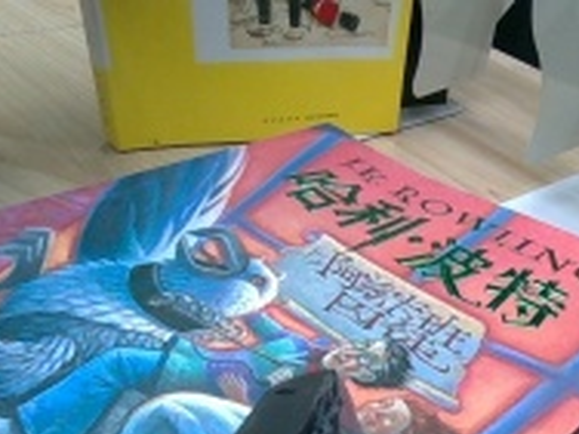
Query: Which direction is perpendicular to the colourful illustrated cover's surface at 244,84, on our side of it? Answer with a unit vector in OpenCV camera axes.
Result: (0.32, 0.50, -0.80)
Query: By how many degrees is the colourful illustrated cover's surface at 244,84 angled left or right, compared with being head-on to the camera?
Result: 17 degrees right
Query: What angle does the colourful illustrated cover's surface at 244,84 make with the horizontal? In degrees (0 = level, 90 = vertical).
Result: 88 degrees
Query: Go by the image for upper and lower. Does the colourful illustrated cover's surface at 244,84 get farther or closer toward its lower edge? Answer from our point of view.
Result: Farther
